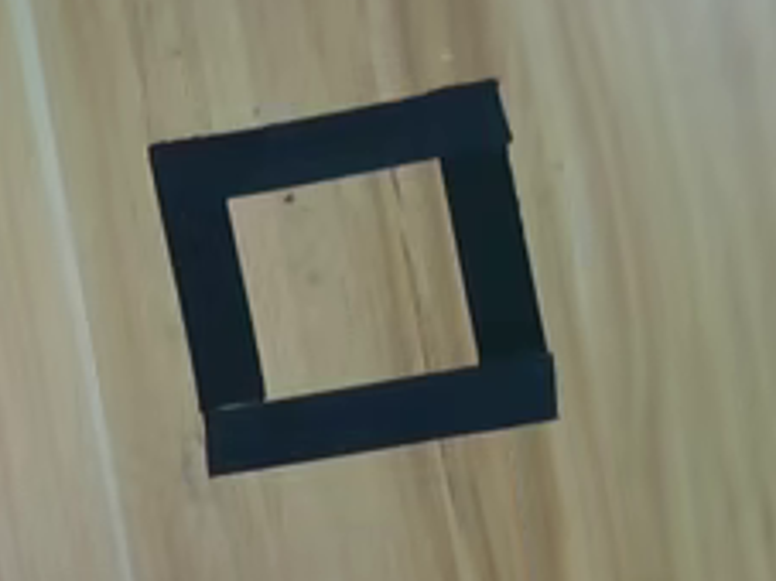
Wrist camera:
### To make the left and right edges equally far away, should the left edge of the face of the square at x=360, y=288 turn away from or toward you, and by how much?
Turn it 15 deg away from me.

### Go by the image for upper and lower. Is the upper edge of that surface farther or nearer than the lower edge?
Farther.

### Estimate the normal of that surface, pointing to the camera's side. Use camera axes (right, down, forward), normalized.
x=0.27, y=-0.23, z=-0.93

